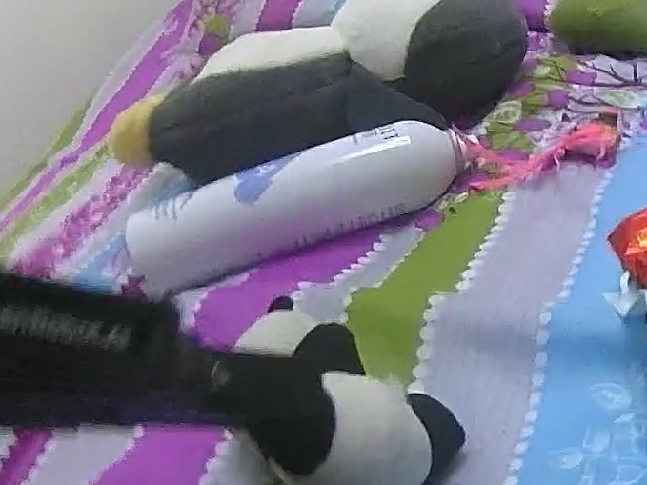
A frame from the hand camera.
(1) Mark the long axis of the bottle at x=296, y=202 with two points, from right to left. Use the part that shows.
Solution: x=464, y=148 and x=133, y=268
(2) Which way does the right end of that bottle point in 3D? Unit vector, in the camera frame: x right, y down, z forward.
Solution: [0.95, -0.32, -0.02]
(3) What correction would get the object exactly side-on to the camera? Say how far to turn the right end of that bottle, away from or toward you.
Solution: Turn it 2 degrees away from me.
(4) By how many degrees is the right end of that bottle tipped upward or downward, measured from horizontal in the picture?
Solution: 20 degrees up.
